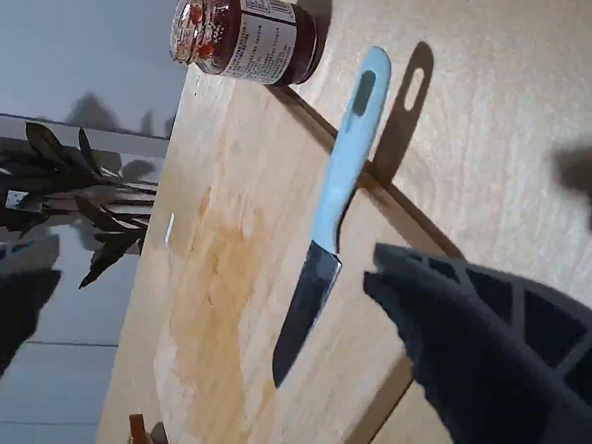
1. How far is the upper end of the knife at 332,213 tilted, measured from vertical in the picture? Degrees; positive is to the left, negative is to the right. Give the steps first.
Ends: upper 380,47; lower 277,387
Result: -17
